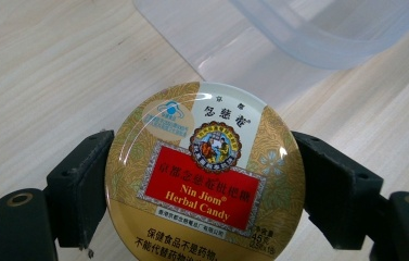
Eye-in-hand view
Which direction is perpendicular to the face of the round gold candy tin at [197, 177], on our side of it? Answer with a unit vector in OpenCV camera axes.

(0.11, -0.09, -0.99)

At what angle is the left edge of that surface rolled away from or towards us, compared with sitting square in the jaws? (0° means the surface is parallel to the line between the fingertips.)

0 degrees

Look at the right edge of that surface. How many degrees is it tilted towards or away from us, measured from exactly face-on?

away by 5 degrees

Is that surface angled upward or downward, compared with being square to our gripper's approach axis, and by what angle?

up by 23 degrees

